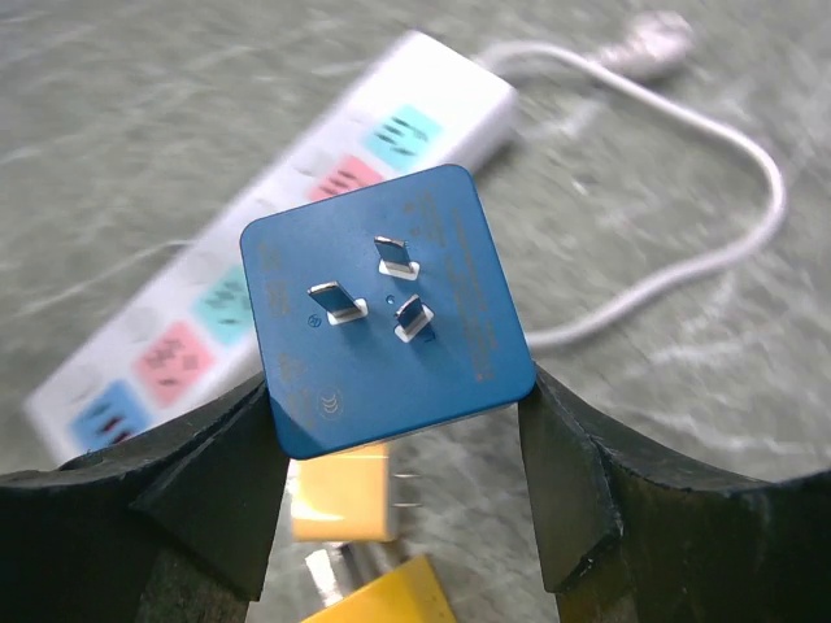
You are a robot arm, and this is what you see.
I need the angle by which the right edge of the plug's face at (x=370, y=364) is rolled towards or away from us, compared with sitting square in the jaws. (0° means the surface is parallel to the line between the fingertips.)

4 deg towards.

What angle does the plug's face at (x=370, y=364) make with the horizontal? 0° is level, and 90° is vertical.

7 deg.

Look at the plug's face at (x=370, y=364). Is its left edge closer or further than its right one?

Further.

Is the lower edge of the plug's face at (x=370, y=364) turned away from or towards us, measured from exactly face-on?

Towards.

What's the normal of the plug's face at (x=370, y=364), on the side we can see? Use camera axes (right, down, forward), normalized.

x=-0.10, y=-0.24, z=-0.96

